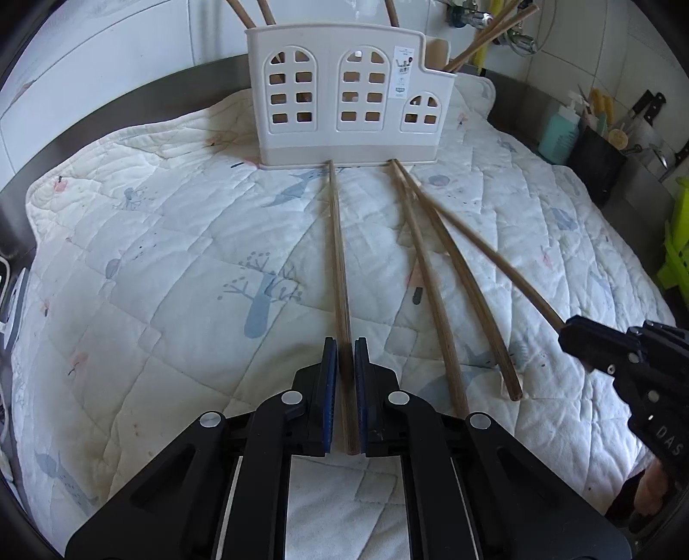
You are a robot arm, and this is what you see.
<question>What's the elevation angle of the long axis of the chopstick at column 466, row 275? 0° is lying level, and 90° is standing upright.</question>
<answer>0°</answer>
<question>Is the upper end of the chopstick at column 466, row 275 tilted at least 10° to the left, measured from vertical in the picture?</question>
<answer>yes</answer>
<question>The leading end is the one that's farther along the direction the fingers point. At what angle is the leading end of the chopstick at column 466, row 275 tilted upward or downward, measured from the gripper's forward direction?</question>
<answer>38° up</answer>
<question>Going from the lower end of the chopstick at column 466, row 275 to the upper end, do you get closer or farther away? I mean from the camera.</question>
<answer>farther away</answer>
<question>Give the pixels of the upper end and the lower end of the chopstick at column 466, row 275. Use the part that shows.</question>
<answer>column 395, row 158 and column 518, row 400</answer>
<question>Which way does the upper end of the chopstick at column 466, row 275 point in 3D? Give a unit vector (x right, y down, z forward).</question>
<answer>[-0.18, -0.80, 0.58]</answer>
